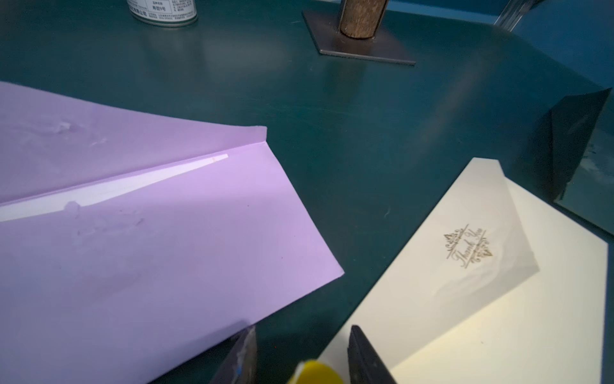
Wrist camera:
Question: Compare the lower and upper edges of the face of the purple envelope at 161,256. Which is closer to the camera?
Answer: The lower edge.

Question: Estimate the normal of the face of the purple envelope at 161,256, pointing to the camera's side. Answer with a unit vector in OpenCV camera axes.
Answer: (0.18, -0.59, -0.79)

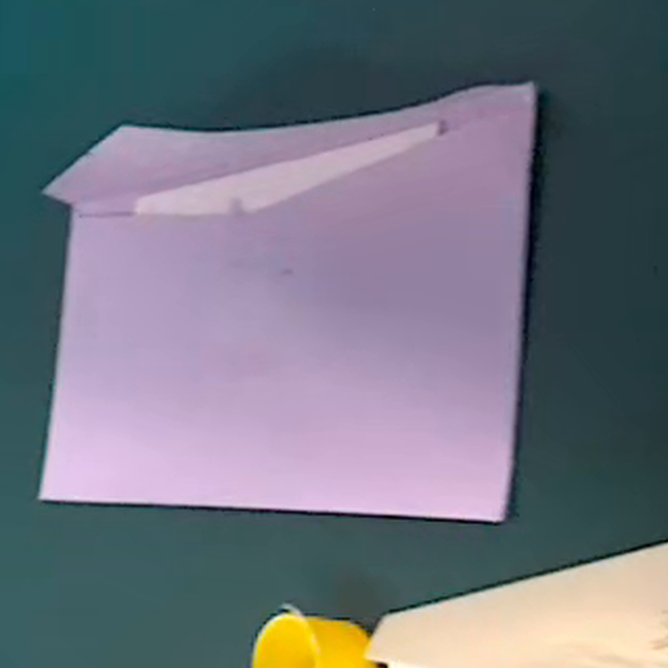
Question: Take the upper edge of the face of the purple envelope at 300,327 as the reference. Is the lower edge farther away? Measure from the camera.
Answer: No.

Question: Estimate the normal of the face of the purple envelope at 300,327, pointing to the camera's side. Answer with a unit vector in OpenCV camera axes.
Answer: (-0.70, -0.19, -0.69)

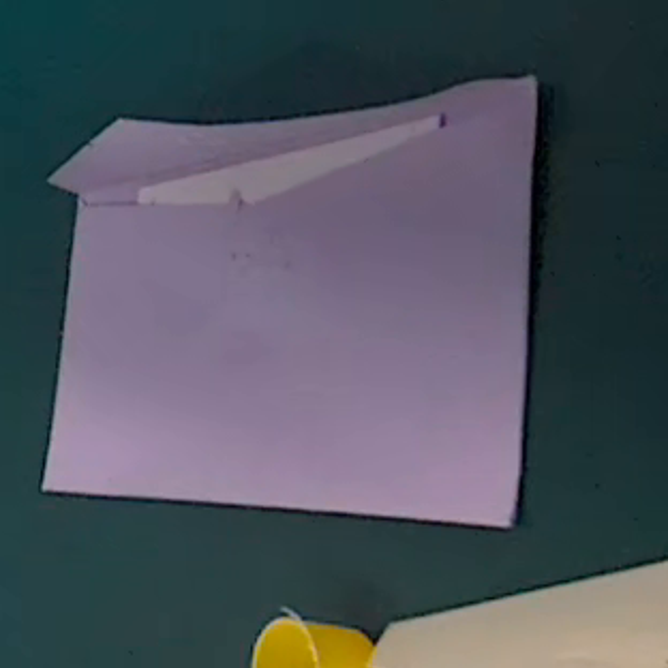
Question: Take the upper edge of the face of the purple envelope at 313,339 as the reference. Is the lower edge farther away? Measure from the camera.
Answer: No.

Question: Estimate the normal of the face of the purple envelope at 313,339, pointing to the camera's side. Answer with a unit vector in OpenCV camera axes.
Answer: (-0.72, -0.18, -0.67)

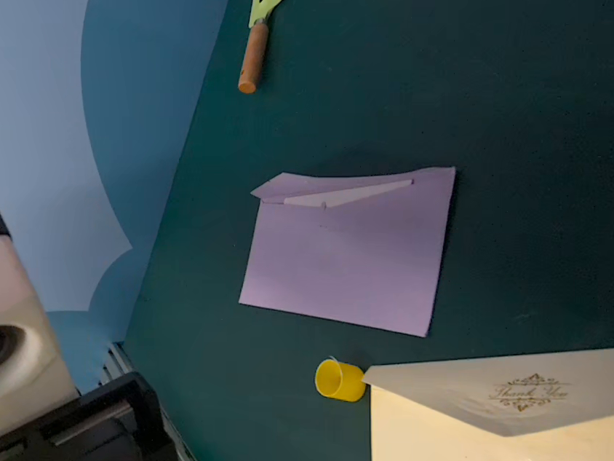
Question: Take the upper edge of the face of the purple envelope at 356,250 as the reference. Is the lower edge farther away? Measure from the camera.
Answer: No.

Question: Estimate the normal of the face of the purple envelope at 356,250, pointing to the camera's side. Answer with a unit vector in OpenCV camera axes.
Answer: (-0.73, -0.26, -0.63)

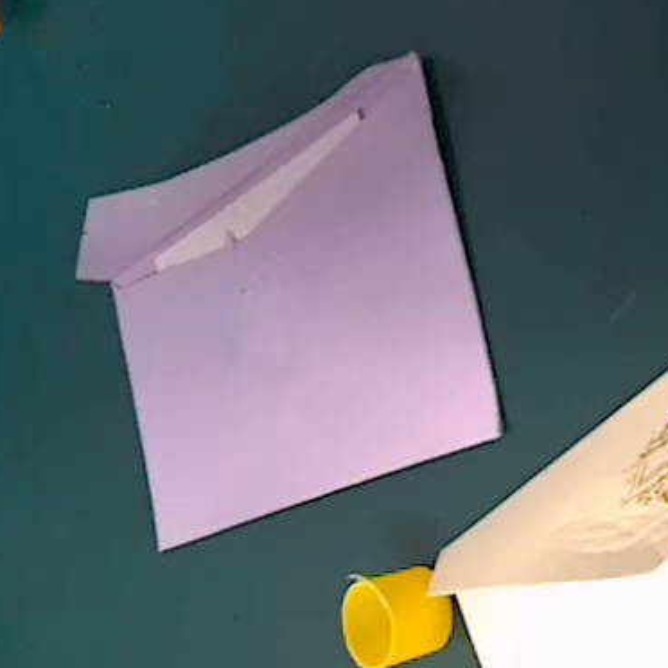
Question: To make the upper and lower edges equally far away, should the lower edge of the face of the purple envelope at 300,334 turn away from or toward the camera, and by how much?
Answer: Turn it toward the camera by 6°.

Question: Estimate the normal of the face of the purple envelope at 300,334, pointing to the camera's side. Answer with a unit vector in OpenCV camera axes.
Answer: (-0.81, 0.06, -0.59)

